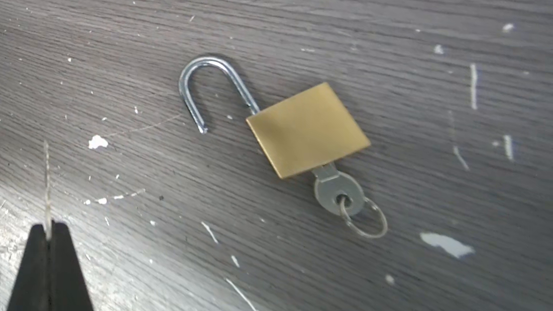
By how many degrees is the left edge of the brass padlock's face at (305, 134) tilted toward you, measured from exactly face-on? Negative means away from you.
8
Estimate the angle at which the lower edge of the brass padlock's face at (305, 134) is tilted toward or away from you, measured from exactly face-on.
4° toward
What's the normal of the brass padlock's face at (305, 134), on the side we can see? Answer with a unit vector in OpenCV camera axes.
(0.08, -0.01, -1.00)
